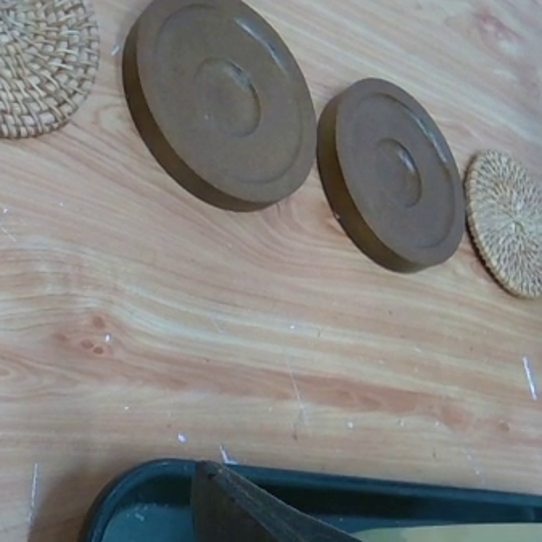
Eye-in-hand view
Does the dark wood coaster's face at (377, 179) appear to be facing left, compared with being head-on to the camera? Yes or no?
No

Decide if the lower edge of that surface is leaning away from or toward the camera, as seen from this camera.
Toward

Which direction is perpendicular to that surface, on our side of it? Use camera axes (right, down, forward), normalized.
x=0.71, y=-0.32, z=-0.63

